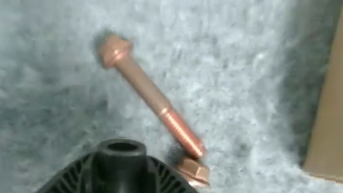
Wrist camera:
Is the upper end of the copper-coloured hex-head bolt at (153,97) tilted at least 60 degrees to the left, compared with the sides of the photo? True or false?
false
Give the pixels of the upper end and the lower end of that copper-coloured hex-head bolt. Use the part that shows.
(104,38) and (202,156)
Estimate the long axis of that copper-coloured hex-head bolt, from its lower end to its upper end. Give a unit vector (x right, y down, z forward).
(-0.64, -0.77, -0.02)
